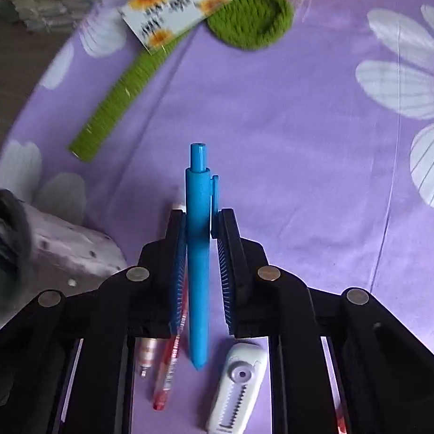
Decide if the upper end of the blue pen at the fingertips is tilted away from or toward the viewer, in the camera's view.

Toward

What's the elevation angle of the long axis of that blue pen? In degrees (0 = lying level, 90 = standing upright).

36 degrees

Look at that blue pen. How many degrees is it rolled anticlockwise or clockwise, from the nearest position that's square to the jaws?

0 degrees

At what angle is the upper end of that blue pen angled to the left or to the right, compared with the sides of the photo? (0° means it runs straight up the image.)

0 degrees

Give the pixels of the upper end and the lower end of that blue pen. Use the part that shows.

(198, 143) and (198, 369)

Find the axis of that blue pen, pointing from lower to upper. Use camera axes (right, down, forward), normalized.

[0.02, -0.90, -0.43]

